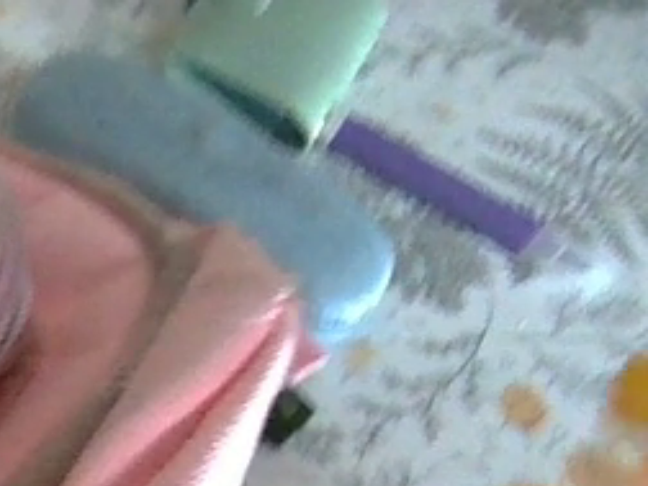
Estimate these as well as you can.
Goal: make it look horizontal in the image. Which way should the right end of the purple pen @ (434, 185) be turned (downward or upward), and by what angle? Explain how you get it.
Ends: right (535, 244); left (337, 129)
Result: turn it up by 30°
